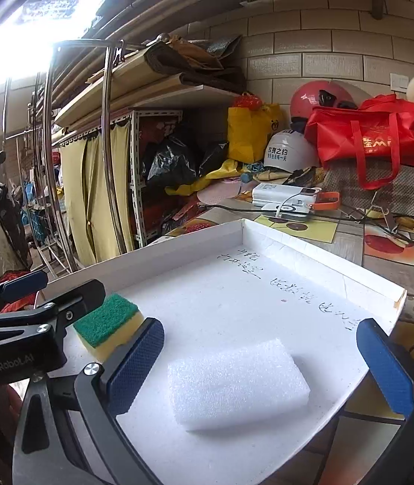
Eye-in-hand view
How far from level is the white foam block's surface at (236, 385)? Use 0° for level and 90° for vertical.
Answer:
1 degree
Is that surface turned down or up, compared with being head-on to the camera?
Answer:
up
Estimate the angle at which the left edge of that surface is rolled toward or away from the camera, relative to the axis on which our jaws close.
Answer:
1 degree toward the camera
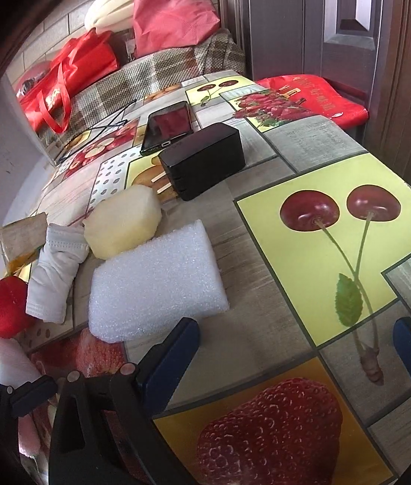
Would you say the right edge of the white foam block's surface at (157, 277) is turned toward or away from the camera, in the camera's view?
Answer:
toward the camera
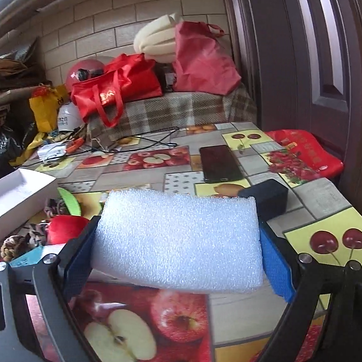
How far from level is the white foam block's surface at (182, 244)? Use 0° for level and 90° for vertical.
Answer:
26 degrees
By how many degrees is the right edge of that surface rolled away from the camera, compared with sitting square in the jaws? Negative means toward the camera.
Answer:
-1
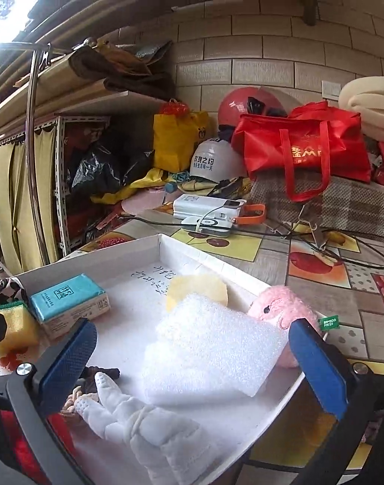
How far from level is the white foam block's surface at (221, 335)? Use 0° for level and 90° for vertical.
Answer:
19 degrees
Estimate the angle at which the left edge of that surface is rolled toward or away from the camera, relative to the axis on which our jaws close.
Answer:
8 degrees away from the camera
